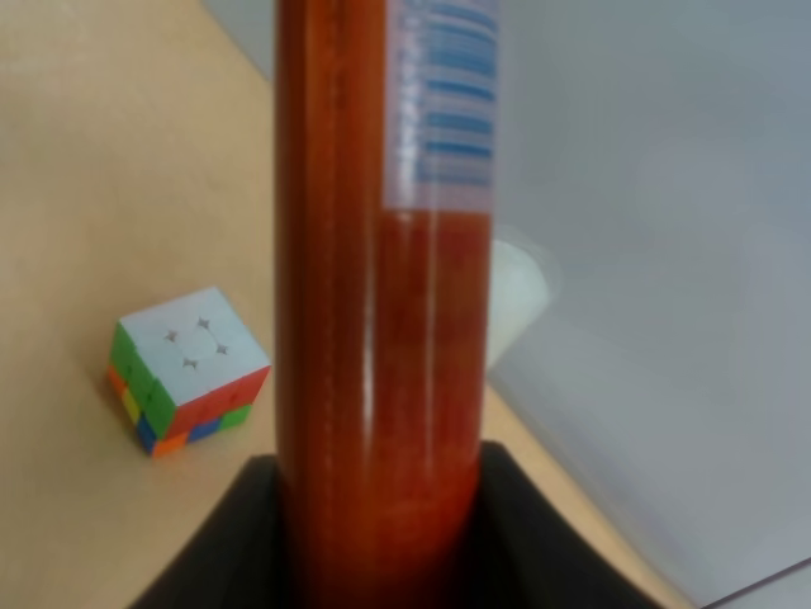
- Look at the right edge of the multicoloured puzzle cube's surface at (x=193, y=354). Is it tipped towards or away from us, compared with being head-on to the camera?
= Away.
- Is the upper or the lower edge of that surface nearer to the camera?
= Lower.
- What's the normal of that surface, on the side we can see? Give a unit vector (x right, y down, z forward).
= [0.36, -0.59, -0.72]
